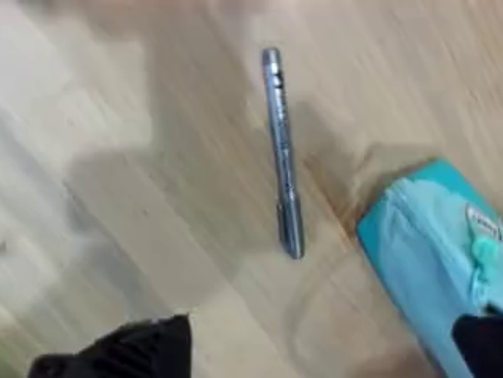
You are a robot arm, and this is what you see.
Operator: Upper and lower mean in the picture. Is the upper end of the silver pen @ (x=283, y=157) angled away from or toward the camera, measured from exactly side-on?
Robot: toward
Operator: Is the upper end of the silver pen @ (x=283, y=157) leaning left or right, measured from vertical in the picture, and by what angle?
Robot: left by 7 degrees
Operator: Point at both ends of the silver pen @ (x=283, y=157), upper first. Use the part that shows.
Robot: (x=270, y=47) and (x=295, y=259)
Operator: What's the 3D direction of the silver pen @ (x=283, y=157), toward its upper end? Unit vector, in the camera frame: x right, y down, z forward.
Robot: x=-0.14, y=-0.96, z=-0.22
